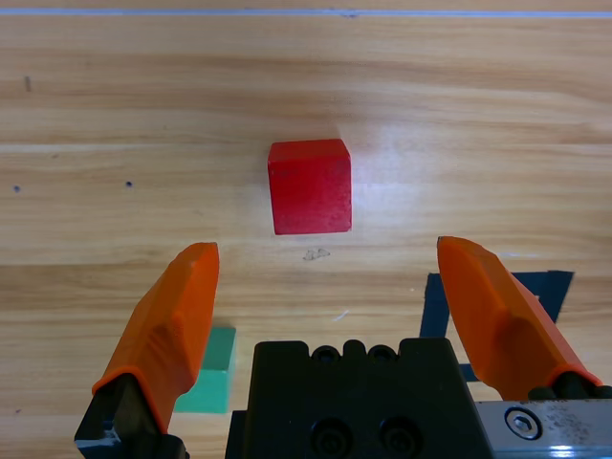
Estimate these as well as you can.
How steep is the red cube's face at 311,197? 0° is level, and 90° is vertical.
1°

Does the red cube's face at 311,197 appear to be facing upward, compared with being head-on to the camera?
no

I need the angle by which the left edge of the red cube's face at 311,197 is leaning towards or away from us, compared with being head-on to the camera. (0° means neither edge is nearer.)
towards us by 2°

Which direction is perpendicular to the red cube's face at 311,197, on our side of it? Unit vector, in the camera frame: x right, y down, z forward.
(0.02, 0.42, -0.91)

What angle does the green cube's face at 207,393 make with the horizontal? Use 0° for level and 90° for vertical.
2°

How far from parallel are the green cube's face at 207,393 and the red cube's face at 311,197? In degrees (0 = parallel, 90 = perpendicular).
2°

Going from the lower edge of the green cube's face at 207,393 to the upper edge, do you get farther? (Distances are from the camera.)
no

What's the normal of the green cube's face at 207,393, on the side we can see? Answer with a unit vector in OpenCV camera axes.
(-0.01, 0.41, -0.91)

